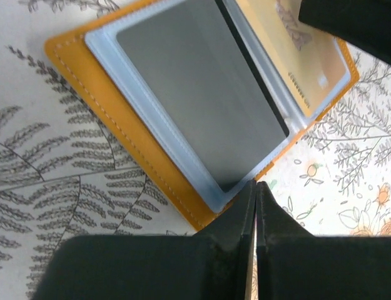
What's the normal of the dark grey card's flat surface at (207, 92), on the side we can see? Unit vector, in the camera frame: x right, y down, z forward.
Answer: x=0.36, y=0.02, z=-0.93
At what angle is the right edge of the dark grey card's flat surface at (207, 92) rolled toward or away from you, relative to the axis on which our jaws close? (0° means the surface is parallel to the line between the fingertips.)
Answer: 35 deg away
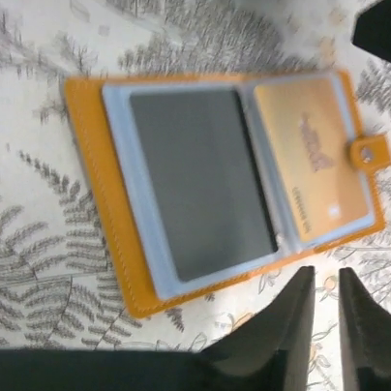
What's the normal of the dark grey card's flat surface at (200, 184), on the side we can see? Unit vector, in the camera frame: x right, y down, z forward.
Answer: x=0.32, y=-0.15, z=-0.94
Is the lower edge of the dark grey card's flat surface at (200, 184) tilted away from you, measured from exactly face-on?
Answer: no
